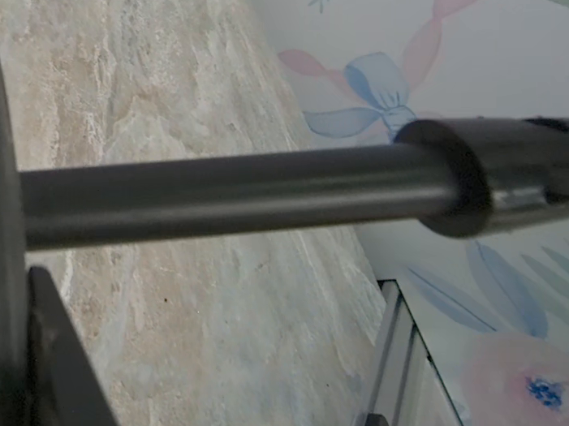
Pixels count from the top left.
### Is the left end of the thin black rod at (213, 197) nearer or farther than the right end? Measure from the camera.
nearer

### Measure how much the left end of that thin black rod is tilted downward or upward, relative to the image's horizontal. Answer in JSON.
{"direction": "down", "degrees": 5}

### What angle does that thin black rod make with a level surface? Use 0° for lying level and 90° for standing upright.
35°

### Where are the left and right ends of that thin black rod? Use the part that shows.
(23, 213) and (456, 176)

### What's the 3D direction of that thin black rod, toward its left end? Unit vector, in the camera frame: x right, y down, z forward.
x=-0.81, y=0.15, z=-0.56

